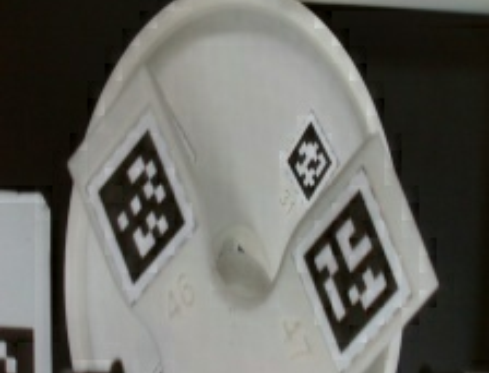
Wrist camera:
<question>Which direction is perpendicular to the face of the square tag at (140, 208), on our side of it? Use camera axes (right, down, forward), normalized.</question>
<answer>[-0.08, 0.00, -1.00]</answer>
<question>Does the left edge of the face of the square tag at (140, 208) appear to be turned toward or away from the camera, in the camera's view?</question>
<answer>Away from the camera.</answer>
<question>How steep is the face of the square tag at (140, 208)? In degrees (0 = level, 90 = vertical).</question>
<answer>7°.</answer>
